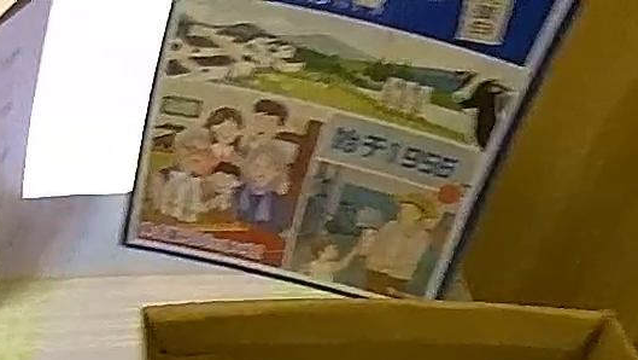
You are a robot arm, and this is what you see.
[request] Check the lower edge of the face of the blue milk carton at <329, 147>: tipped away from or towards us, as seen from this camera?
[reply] Away
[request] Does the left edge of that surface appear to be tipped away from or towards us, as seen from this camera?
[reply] Away
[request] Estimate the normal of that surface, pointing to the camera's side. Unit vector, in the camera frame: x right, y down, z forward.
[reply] x=-0.24, y=0.39, z=-0.89
